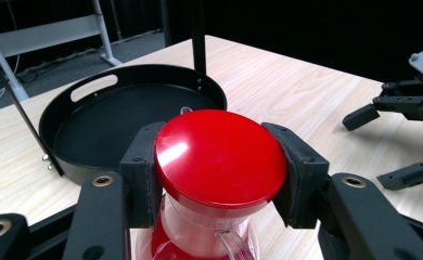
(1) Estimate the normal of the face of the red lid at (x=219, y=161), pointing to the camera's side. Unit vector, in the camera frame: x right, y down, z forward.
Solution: (0.11, -0.75, -0.65)
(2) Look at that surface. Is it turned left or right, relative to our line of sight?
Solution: Right.
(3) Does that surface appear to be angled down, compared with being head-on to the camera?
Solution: No.
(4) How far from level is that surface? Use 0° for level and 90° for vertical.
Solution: 6°.
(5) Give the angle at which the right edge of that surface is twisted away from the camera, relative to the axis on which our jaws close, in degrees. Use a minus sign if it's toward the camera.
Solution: 3
